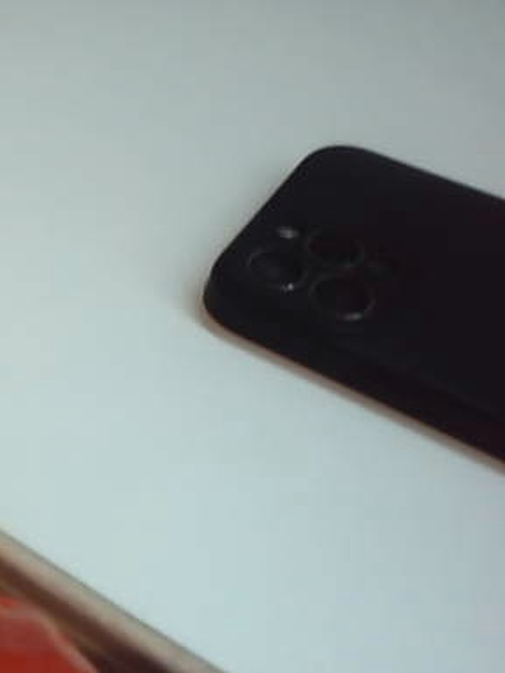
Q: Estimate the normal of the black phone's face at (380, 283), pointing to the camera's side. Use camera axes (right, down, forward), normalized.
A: [0.22, -0.66, -0.72]
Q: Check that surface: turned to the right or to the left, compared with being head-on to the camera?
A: right
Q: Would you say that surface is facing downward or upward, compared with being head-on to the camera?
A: up
